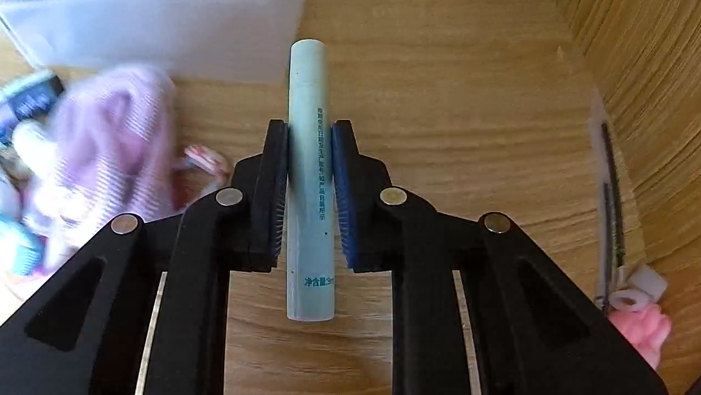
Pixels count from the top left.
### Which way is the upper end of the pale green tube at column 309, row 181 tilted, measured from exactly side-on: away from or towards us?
away

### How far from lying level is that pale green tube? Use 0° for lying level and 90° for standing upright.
12°

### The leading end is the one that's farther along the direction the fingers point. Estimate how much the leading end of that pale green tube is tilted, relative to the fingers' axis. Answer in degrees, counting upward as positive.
42

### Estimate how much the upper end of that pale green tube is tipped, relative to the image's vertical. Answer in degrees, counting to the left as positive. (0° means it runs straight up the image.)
1

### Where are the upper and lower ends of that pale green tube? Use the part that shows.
column 307, row 39 and column 311, row 321

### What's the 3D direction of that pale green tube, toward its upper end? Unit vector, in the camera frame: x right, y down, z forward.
(-0.05, -0.99, 0.13)

